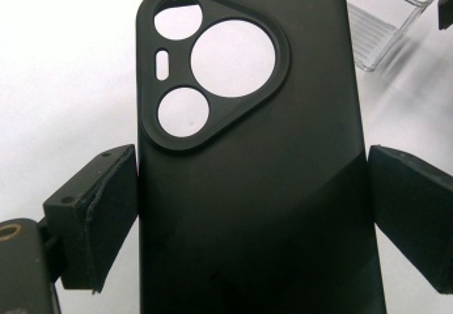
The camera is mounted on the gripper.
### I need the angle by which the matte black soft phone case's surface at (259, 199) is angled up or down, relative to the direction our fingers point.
Up by 24°.

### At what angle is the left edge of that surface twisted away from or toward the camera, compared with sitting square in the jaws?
Away from the camera by 2°.

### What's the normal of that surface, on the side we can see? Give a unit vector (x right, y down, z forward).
[-0.02, -0.10, -0.99]

